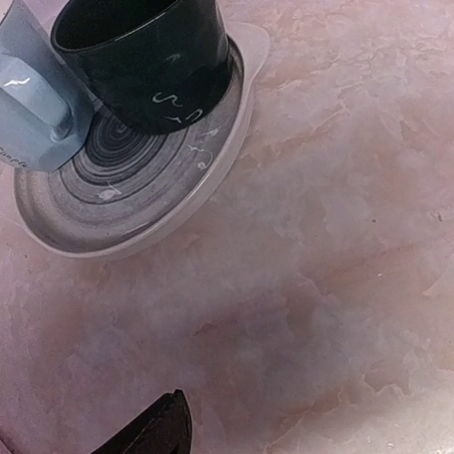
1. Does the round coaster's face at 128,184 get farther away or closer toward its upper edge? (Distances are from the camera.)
farther away
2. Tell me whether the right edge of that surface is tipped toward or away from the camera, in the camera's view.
toward the camera
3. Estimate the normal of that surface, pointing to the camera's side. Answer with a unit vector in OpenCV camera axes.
[-0.29, -0.28, -0.92]
